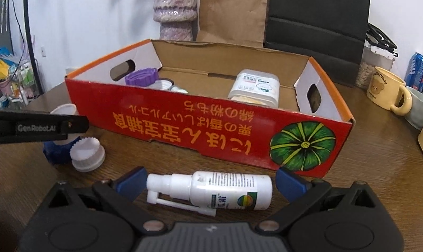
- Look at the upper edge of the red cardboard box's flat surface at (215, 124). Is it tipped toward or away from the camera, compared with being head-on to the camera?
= Toward
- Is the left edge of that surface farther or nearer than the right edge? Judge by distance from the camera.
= Farther
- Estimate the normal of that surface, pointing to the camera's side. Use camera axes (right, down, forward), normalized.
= [-0.28, 0.59, -0.76]
